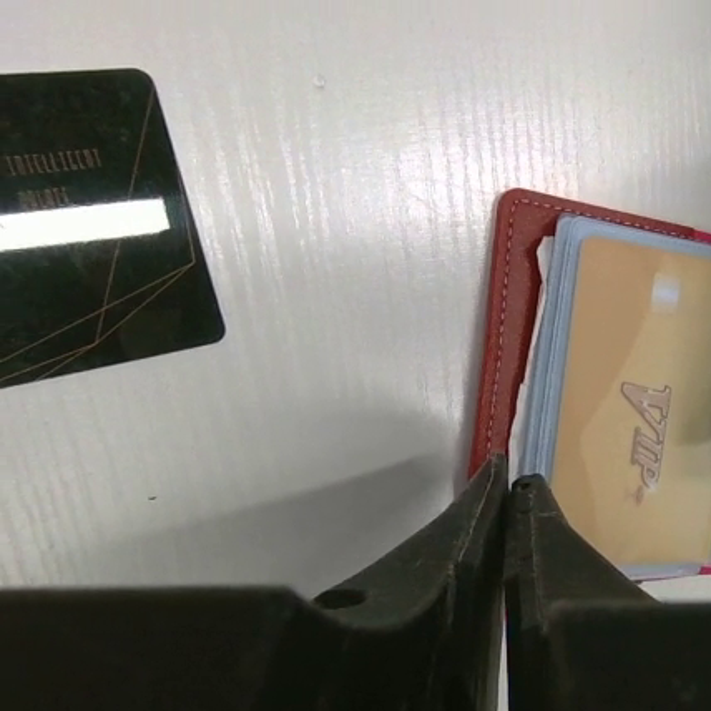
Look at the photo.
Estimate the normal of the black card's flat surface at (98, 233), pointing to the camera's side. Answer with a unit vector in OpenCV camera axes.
(0.20, 0.08, -0.98)
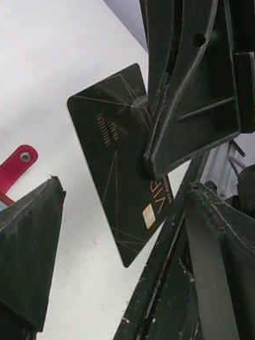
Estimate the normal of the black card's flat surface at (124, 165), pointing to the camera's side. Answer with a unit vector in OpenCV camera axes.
(0.79, 0.03, -0.61)
